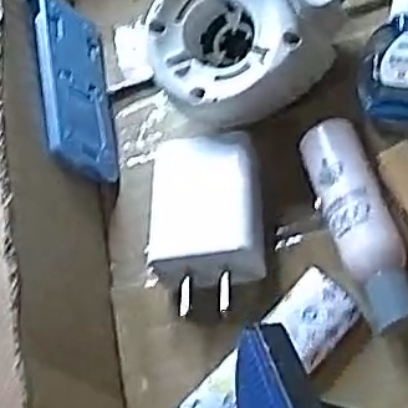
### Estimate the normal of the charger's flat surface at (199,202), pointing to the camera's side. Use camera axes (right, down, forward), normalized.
(-0.28, -0.52, -0.81)

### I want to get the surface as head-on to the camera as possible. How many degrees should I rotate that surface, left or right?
Turn it right by 20 degrees.

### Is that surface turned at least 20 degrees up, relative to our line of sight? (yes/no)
Yes.

